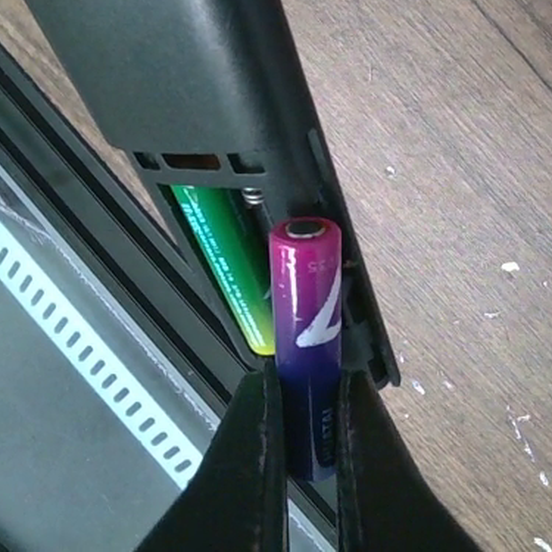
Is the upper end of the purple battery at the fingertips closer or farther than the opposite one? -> closer
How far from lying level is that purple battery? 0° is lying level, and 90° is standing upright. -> 1°
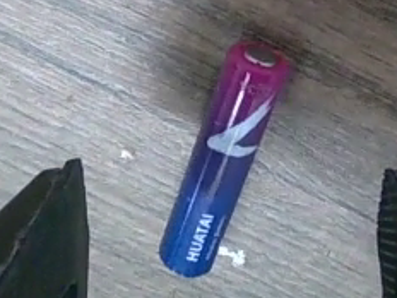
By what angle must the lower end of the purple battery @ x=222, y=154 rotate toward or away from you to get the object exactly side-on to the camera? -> turn it toward me by 33°
